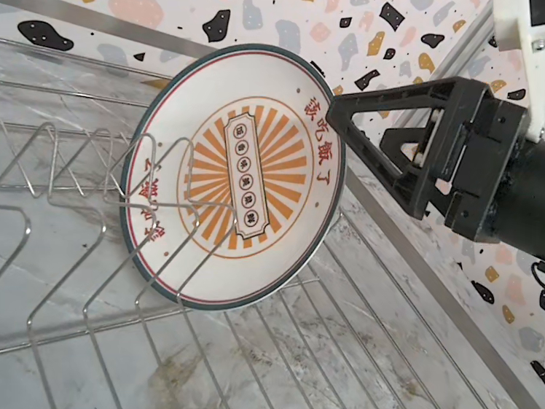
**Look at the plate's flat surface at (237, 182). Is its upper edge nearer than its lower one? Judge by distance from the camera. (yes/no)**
No.

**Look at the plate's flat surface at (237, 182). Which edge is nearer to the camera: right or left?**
Right.

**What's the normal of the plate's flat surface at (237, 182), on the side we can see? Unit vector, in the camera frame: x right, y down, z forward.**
x=-0.48, y=-0.22, z=-0.85

